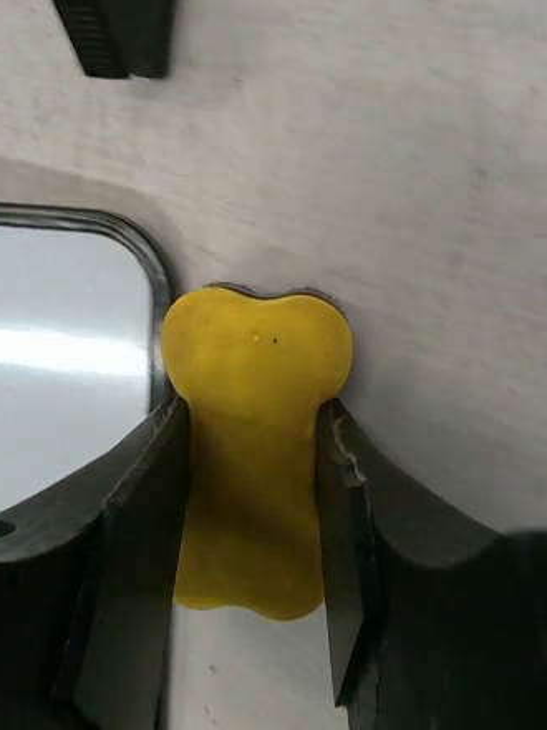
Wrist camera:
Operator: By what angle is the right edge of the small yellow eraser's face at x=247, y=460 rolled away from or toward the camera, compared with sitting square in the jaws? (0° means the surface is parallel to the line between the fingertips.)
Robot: 2 degrees toward.
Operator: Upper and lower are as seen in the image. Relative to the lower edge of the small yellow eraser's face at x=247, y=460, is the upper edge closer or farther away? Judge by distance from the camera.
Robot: Closer.
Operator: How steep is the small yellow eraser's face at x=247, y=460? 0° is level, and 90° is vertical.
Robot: 23 degrees.
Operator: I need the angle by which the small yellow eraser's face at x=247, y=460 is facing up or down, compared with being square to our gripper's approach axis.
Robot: 41 degrees up.
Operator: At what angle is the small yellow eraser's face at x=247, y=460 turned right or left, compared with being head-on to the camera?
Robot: 6 degrees left.
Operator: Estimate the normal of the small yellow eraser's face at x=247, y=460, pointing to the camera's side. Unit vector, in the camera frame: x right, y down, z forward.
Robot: [-0.06, 0.20, -0.98]
